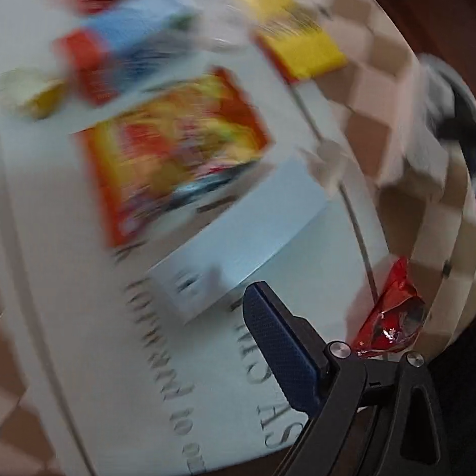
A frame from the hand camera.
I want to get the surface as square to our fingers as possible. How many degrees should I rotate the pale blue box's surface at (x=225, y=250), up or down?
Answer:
Turn it 28° down.
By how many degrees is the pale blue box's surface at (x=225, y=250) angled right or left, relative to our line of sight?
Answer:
12° right.
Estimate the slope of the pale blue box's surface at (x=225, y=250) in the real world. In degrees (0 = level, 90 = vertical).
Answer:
4°.
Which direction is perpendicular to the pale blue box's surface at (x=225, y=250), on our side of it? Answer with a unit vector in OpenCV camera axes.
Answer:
x=0.25, y=-0.08, z=-0.96
